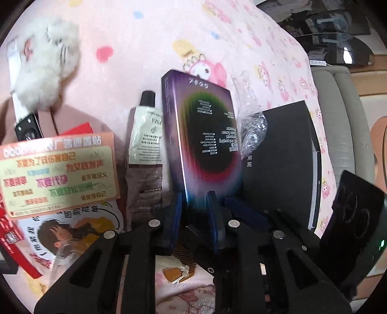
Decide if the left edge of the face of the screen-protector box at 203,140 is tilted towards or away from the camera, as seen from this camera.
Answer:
towards the camera
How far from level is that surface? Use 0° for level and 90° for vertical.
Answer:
3°
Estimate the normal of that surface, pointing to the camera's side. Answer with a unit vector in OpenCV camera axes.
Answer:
[0.63, -0.07, -0.77]
